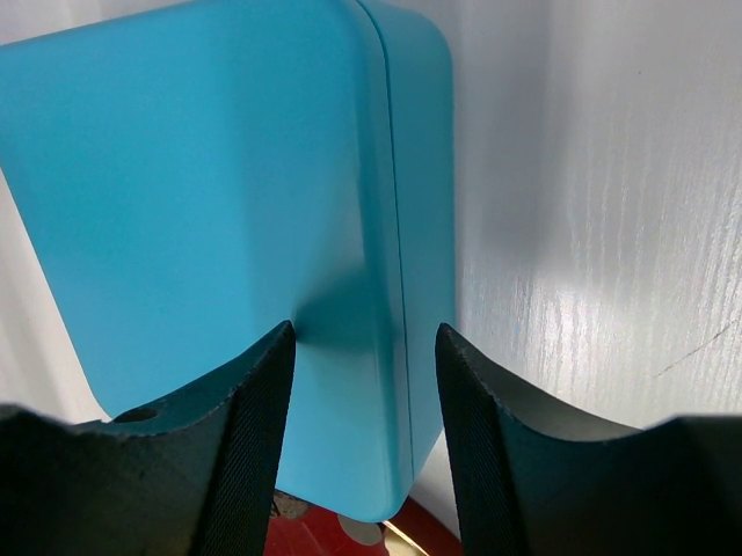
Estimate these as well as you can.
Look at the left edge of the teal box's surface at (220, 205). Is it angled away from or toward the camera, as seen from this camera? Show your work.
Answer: Normal (right, down, forward): [-0.45, 0.36, -0.82]
Result: away from the camera
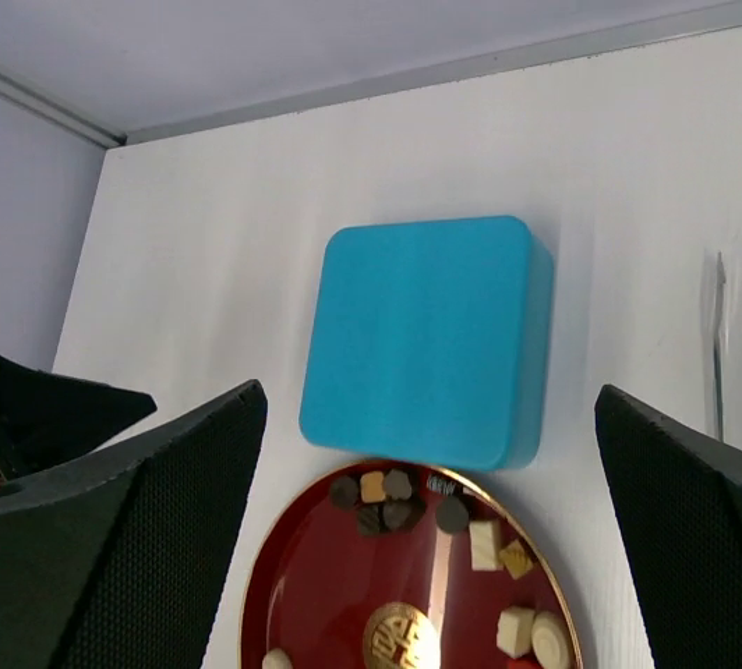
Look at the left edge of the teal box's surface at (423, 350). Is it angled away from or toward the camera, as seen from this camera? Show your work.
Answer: Normal (right, down, forward): [-0.54, -0.20, -0.82]
Result: away from the camera
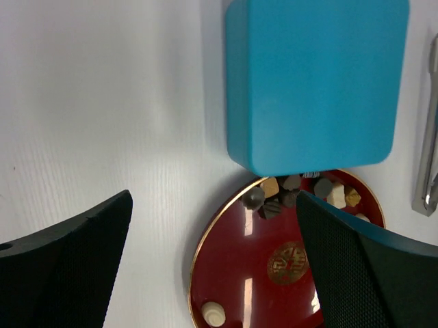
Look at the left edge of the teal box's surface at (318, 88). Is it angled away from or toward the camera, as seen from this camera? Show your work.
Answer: Normal (right, down, forward): [0.29, 0.22, -0.93]
Result: toward the camera
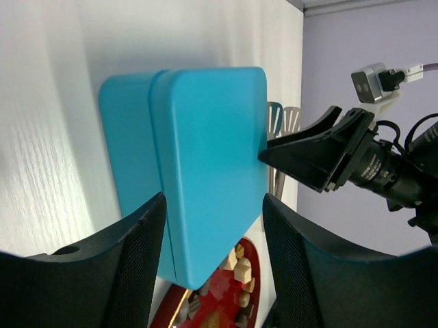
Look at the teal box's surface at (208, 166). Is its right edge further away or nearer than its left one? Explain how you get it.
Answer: Normal (right, down, forward): [0.86, 0.12, -0.49]
Result: further away
